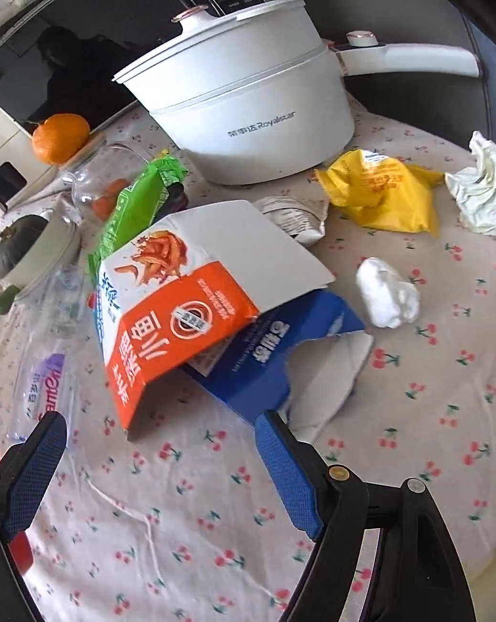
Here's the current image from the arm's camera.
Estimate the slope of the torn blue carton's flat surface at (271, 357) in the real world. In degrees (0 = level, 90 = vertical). 3°.
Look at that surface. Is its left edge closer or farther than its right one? Farther.
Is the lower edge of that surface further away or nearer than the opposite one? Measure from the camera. Nearer.
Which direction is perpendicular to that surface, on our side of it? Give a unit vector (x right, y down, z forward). [-0.36, -0.48, -0.80]
